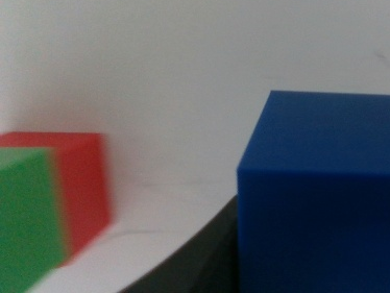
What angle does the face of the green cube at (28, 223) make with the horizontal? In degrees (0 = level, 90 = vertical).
84 degrees

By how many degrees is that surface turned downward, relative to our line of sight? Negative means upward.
-4

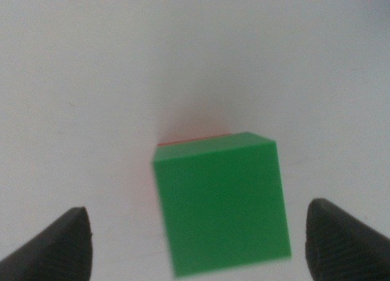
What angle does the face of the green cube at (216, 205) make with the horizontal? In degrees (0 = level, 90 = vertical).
3 degrees

